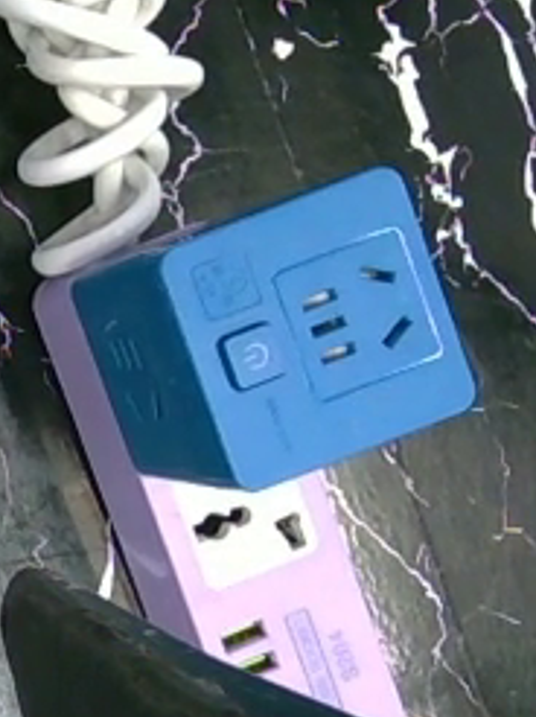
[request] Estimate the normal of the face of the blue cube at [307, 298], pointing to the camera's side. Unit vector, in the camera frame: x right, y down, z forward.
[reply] (0.44, -0.03, -0.90)
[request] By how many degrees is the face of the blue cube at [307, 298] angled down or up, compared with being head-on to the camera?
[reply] Up by 5 deg.
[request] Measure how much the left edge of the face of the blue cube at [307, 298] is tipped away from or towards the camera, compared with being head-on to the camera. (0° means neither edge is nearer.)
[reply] Towards by 28 deg.
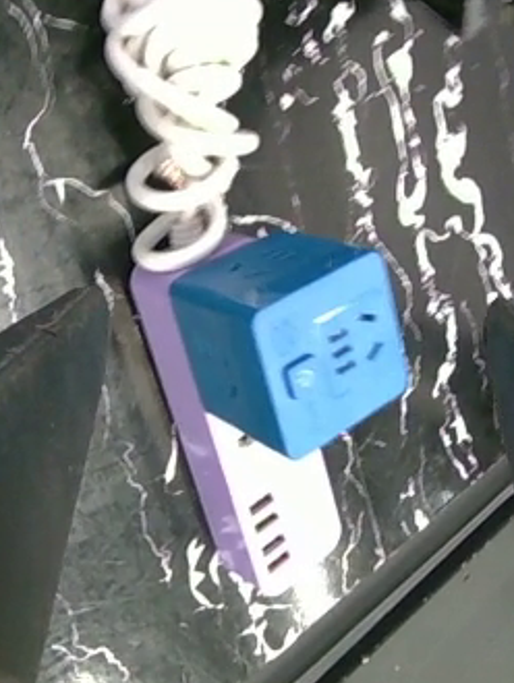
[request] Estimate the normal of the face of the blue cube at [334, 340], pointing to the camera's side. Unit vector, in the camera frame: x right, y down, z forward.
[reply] (0.55, 0.23, -0.81)
